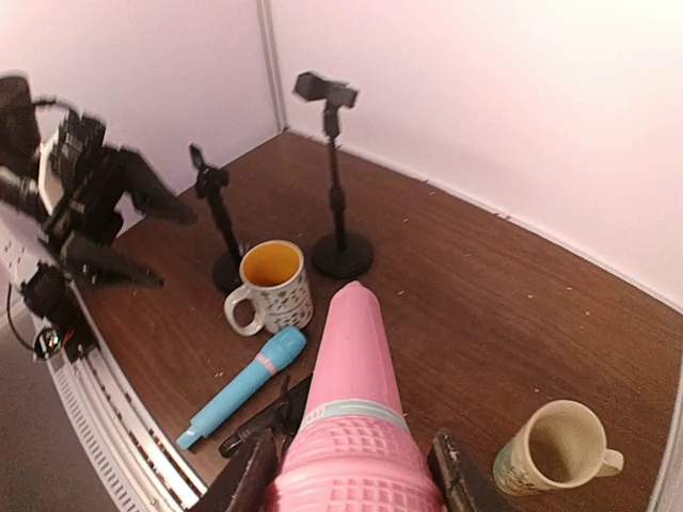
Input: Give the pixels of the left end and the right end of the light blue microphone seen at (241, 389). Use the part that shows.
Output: (180, 446) and (301, 331)
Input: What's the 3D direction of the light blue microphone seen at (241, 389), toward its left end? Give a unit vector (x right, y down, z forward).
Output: x=-0.67, y=0.61, z=-0.43
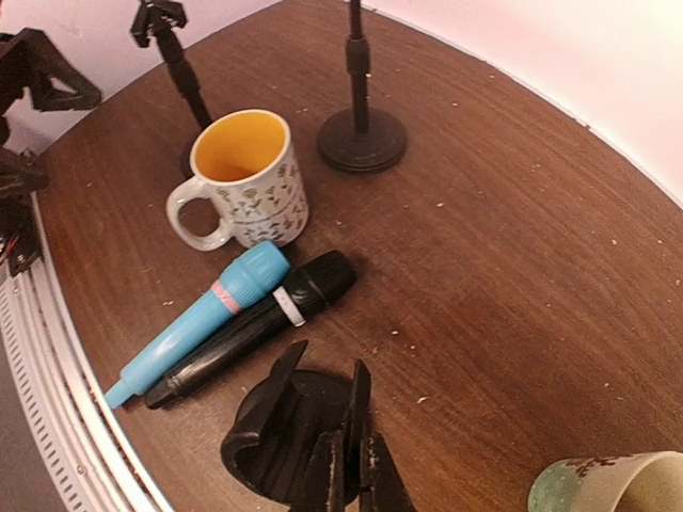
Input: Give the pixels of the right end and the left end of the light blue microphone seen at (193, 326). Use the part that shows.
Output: (280, 251) and (107, 404)
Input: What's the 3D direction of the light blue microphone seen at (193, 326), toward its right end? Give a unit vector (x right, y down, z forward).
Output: x=0.75, y=-0.64, z=0.17
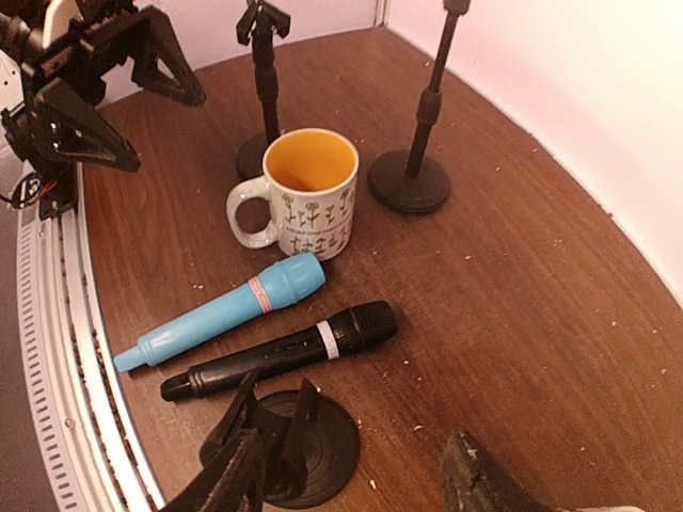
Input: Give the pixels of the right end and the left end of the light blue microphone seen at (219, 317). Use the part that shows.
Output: (321, 266) and (117, 367)
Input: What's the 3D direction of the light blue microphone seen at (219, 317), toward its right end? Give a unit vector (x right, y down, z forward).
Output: x=0.87, y=-0.43, z=0.23
